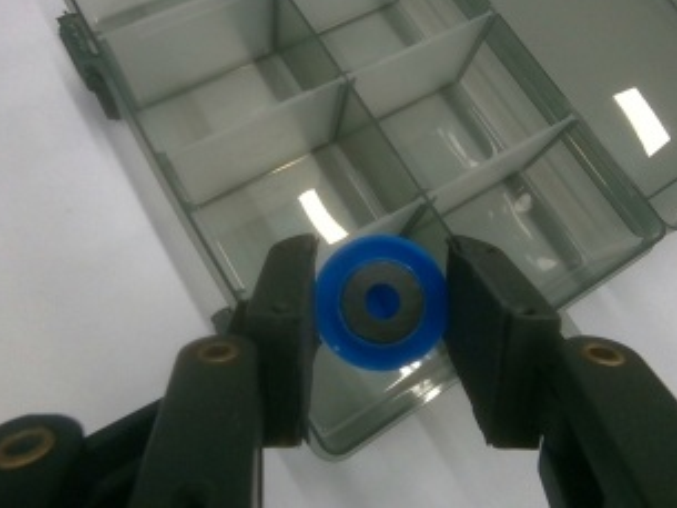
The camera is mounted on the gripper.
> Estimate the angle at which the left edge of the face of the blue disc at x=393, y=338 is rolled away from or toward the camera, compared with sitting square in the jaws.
Away by 5°.
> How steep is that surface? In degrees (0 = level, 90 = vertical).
16°.
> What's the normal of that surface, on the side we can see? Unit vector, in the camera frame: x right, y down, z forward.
x=-0.07, y=-0.05, z=-1.00
